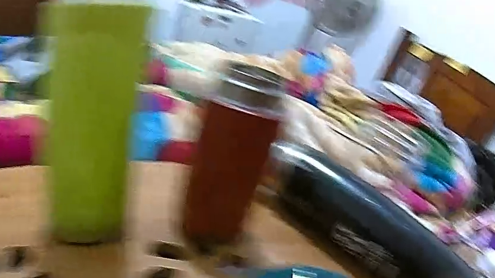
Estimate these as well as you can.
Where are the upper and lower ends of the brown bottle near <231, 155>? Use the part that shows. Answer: <260, 67> and <204, 244>
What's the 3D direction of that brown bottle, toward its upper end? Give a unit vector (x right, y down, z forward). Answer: [0.29, -0.89, -0.34]
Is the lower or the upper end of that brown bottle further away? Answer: the lower end
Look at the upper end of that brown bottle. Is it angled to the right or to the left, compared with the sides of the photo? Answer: to the right
